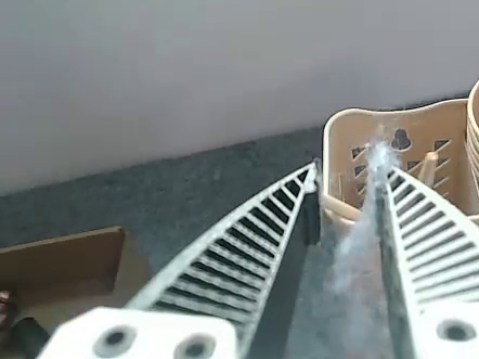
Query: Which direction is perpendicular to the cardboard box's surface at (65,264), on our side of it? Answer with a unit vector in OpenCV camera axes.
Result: (-0.02, 0.72, -0.69)
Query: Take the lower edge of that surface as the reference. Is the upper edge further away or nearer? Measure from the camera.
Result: Nearer.
